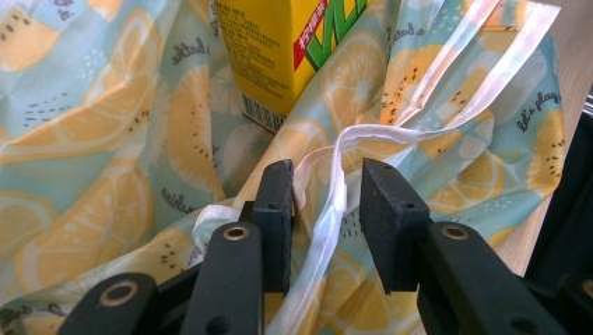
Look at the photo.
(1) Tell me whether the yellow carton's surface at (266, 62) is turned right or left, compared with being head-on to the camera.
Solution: Left.
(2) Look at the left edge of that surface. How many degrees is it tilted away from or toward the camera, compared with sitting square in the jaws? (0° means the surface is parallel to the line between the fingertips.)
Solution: 36 deg away.
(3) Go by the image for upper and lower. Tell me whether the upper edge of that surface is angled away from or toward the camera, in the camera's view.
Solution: Toward.
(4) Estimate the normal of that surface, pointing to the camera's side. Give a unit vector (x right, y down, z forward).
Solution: x=-0.59, y=0.69, z=-0.42
